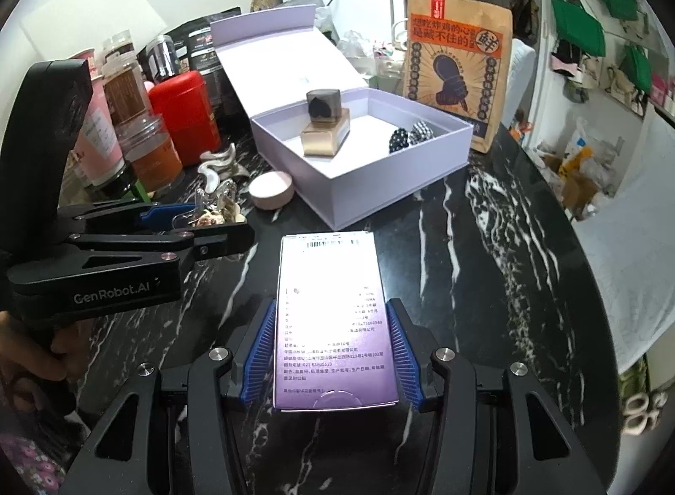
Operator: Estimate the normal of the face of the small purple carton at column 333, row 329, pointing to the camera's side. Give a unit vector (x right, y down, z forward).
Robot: [0.01, -0.62, -0.78]
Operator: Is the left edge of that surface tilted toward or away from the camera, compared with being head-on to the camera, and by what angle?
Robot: 0 deg
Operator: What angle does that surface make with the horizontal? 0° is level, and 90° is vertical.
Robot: 6 deg
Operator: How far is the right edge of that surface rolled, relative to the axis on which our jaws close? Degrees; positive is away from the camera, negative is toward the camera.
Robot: 0
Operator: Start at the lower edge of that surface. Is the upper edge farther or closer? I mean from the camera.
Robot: farther
